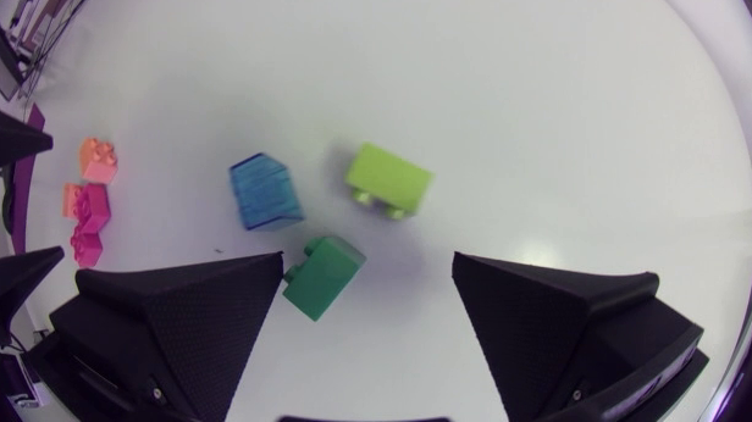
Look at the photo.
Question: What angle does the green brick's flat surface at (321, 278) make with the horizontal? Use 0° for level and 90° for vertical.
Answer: 5 deg

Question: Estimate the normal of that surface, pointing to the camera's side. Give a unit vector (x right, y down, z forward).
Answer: [0.02, -0.01, -1.00]

